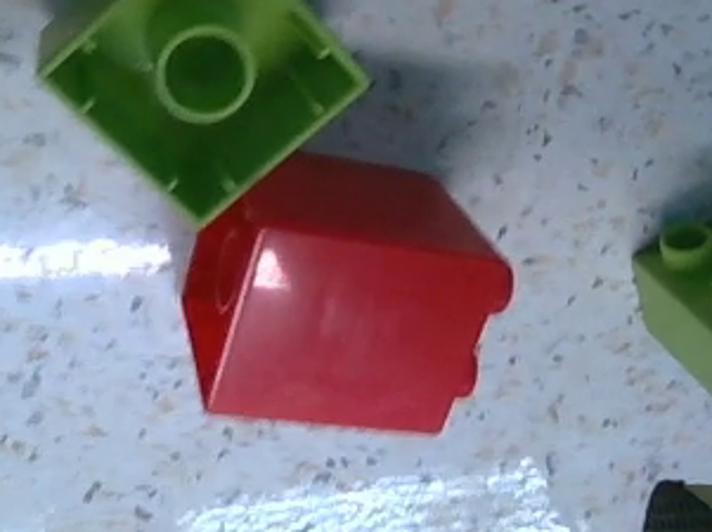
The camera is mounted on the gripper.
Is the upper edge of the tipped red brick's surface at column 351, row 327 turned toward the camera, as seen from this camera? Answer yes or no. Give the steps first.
Normal (right, down, forward): [0.27, 0.48, -0.83]
Result: yes
